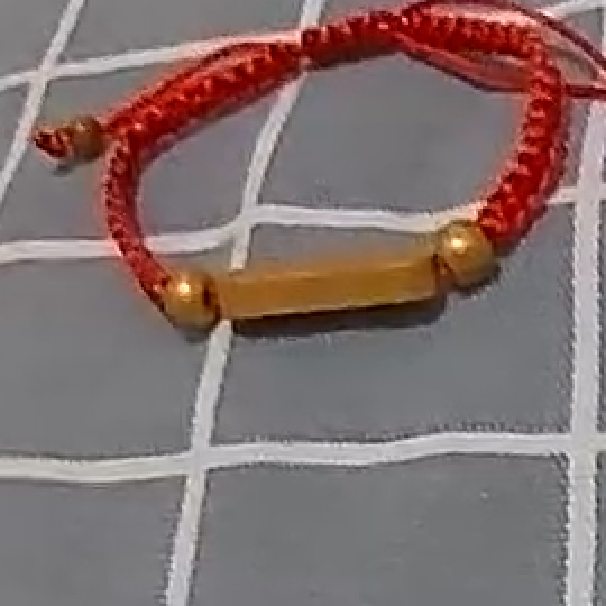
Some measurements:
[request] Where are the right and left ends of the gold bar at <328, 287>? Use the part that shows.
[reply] <442, 274> and <214, 302>
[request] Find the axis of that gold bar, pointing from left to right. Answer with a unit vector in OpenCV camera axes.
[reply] [0.91, -0.10, -0.40]
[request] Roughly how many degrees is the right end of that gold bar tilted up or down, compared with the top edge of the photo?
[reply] Up by 7°.
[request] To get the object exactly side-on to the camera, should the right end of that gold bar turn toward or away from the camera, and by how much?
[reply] Turn it away from the camera by 22°.
